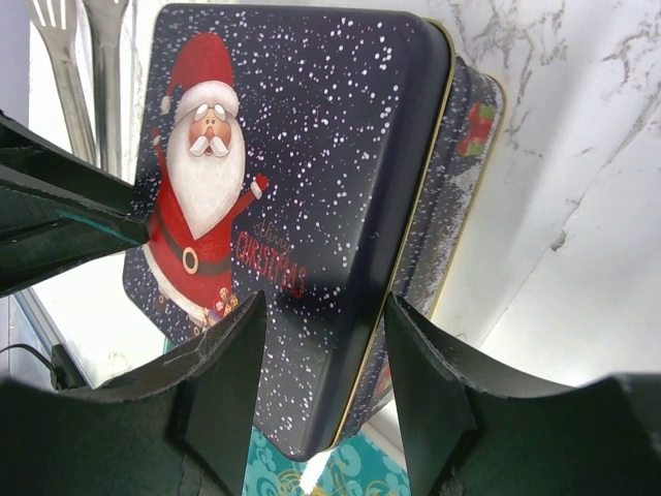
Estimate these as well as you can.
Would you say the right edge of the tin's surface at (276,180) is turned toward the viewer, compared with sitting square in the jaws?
Yes.
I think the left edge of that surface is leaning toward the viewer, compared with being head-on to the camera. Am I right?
No.
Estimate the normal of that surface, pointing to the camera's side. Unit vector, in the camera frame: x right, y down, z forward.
[-0.64, 0.05, -0.76]
